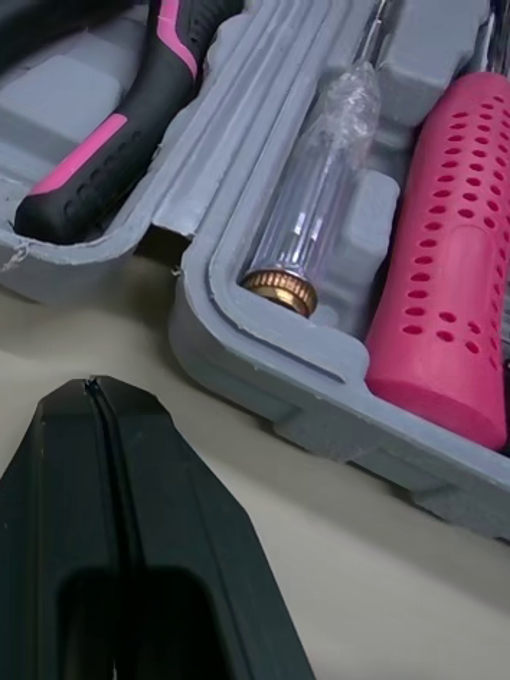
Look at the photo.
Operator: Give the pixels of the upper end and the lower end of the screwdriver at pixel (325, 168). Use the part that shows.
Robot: (389, 0) and (273, 306)
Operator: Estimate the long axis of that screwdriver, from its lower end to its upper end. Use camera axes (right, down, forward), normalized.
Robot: [0.29, -0.77, 0.56]
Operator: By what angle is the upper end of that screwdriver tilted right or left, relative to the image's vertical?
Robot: 21° right.
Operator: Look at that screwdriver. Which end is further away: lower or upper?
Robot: Upper.
